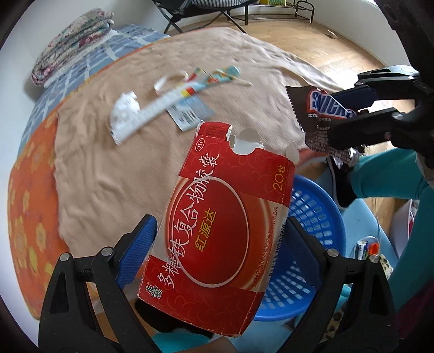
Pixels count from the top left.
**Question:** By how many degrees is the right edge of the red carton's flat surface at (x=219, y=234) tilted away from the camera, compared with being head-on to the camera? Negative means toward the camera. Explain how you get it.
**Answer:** Normal (right, down, forward): (-0.10, -0.38, -0.92)
Result: -5

